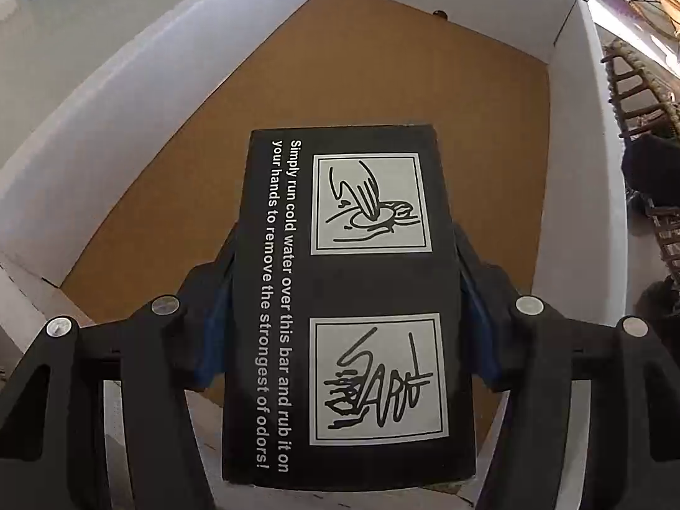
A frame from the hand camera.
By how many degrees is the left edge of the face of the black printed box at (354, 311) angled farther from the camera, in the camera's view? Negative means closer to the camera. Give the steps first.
Normal (right, down, forward): x=-0.03, y=-0.30, z=-0.96
Result: 0
